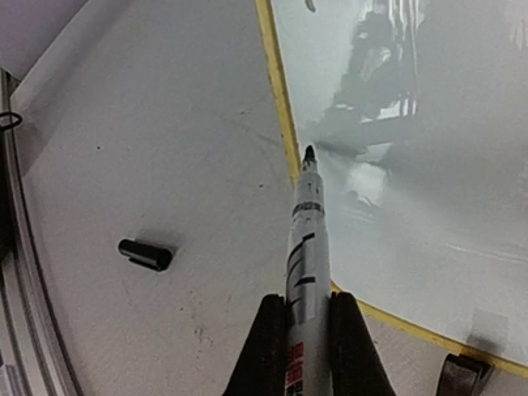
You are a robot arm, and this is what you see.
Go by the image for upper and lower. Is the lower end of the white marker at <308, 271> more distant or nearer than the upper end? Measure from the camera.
Nearer.
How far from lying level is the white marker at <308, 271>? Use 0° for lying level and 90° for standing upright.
27 degrees.
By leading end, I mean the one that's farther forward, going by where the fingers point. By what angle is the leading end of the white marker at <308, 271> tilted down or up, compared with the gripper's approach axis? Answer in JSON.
{"direction": "down", "degrees": 1}
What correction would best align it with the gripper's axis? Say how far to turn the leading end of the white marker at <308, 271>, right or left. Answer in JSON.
{"turn": "none", "degrees": 0}
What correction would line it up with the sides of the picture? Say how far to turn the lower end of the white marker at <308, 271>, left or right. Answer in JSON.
{"turn": "right", "degrees": 1}
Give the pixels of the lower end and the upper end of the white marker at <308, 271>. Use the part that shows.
<307, 395> and <309, 146>
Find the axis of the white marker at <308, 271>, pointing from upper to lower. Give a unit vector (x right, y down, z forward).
(-0.09, 0.64, -0.76)
